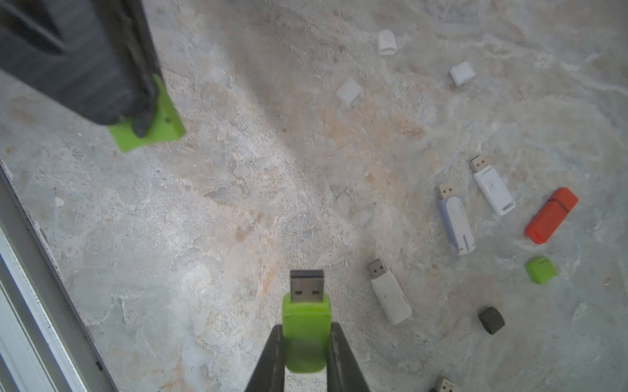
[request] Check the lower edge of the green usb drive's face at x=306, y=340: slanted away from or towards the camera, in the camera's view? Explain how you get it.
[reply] Normal (right, down, forward): [0.05, 0.21, -0.98]
Result: away
